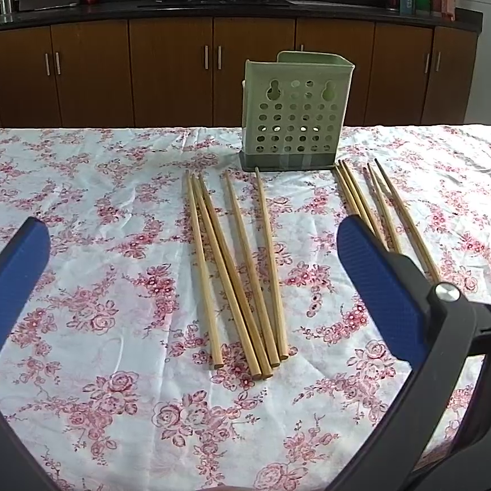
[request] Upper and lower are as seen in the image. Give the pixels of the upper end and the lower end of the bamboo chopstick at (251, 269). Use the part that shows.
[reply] (225, 171) and (275, 367)
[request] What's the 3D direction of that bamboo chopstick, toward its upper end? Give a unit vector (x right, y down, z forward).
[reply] [-0.18, -0.67, 0.72]
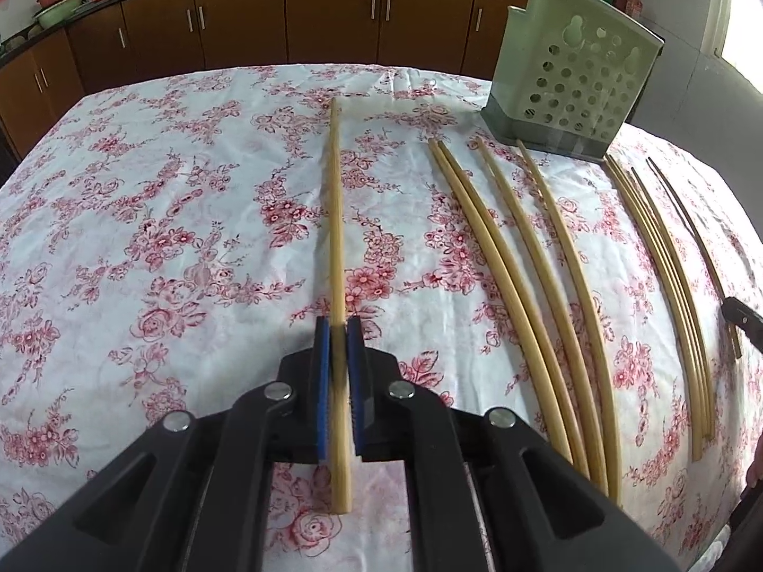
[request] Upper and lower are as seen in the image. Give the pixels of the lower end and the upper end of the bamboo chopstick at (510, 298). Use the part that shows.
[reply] (563, 465) and (429, 139)
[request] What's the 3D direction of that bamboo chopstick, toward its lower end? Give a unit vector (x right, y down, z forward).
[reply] [0.21, 0.85, -0.48]
